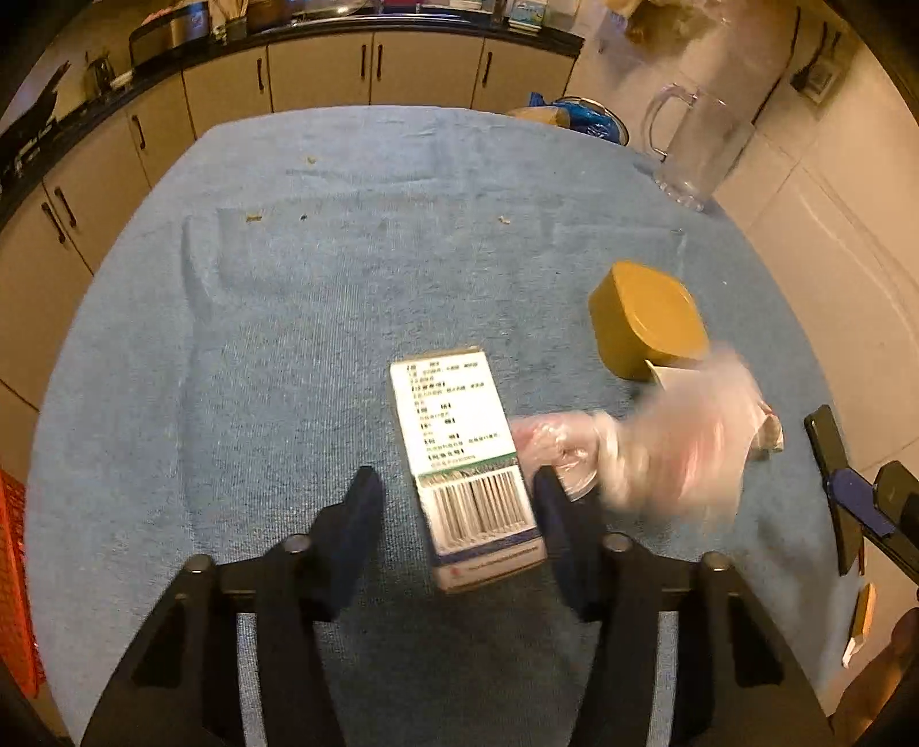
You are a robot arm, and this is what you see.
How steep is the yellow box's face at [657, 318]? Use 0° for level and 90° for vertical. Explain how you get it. Normal (right, down, forward): (0.17, -0.47, -0.87)
Up: (0.17, -0.49, -0.86)
Result: 1 deg
